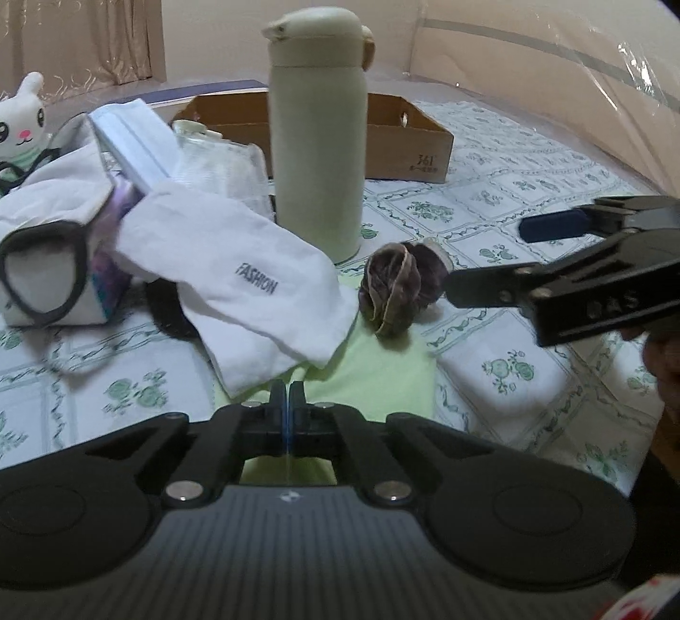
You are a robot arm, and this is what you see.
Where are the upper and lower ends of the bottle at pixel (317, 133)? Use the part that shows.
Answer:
(311, 7) and (320, 263)
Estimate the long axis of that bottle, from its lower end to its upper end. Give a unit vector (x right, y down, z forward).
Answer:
(0.03, -0.75, -0.66)
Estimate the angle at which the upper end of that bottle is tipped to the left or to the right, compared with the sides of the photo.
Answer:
2° left
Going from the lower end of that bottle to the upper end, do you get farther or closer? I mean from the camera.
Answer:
closer
